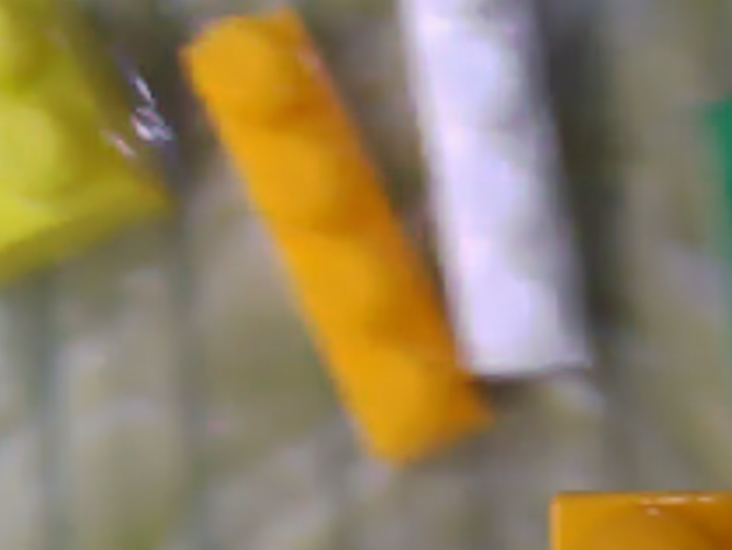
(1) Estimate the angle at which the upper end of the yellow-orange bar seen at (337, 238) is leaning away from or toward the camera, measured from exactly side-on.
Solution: 7 degrees away
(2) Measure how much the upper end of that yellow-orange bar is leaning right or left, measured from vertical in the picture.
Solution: 26 degrees left
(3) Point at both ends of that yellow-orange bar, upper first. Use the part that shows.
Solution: (231, 19) and (436, 446)
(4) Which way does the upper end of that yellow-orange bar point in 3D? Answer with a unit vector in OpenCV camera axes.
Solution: (-0.42, -0.90, 0.08)
